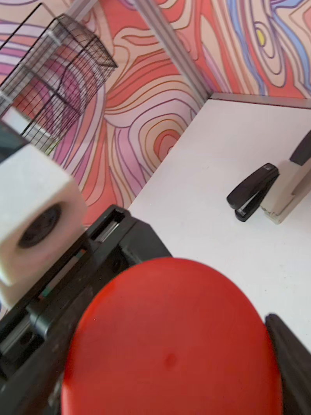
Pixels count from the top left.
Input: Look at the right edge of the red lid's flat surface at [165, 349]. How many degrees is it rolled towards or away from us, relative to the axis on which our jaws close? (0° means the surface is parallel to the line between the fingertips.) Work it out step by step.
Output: Normal (right, down, forward): x=-0.04, y=-0.48, z=-0.88
Line between the fingertips: x=1.00, y=0.01, z=-0.08
Result: 1 deg away
